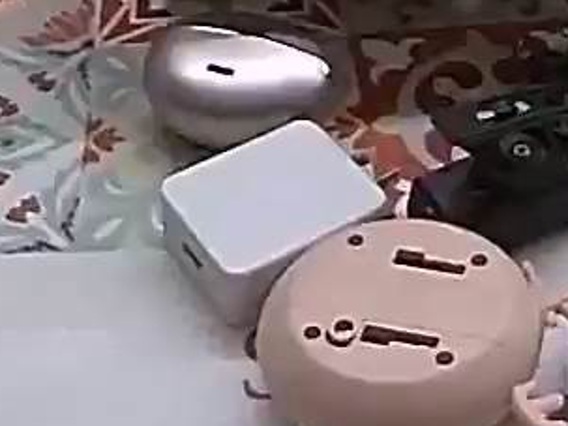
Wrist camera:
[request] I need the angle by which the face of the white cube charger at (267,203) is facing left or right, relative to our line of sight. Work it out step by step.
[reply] Normal (right, down, forward): (-0.01, -0.67, -0.74)
Result: left by 2 degrees
